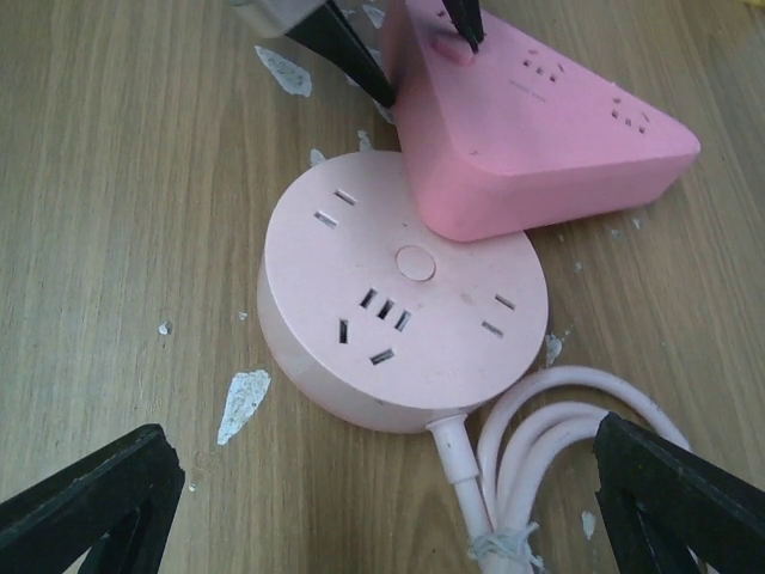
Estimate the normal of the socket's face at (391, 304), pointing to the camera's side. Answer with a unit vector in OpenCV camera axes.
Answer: [0.22, -0.40, -0.89]
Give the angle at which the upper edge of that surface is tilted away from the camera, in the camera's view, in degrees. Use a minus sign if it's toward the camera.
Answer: 22
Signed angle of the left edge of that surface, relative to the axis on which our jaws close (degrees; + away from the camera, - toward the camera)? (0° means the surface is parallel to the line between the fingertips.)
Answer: -13
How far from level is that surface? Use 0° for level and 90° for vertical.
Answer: 5 deg
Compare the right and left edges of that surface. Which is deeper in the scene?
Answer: Right
